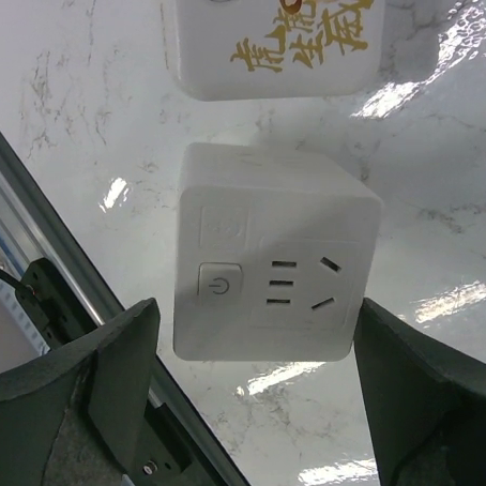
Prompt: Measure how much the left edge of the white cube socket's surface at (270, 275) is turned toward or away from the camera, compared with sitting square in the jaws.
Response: 5° toward the camera

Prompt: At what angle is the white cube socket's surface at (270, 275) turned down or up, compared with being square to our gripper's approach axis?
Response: 24° up

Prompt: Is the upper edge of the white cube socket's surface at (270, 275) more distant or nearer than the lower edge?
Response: nearer

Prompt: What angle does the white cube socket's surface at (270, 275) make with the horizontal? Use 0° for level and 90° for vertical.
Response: 38°

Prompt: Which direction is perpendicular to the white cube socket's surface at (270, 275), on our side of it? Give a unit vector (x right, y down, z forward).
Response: (0.06, 0.40, -0.91)

